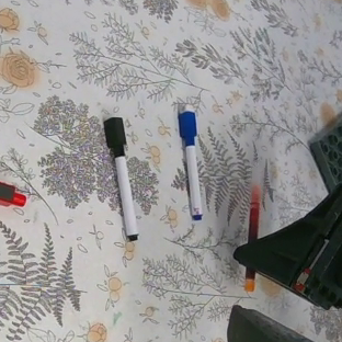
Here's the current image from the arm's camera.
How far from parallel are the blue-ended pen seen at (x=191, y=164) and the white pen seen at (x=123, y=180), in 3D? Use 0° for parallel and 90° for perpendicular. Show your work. Ends: lower (x=197, y=220); upper (x=185, y=105)
Axis, upper to lower (right, down, forward): x=0.11, y=0.97, z=-0.22
Other ends: upper (x=112, y=117); lower (x=133, y=240)
Other axis, lower to upper: x=-0.18, y=-0.97, z=0.15
Result: 5°
